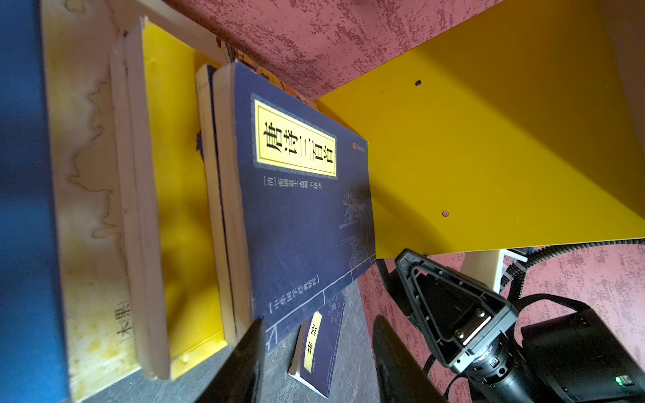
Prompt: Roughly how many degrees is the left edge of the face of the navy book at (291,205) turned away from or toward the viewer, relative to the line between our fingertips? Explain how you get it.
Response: Normal (right, down, forward): x=0.86, y=-0.10, z=-0.50
Line between the fingertips: x=1.00, y=0.00, z=0.02
Result: Toward by 58°

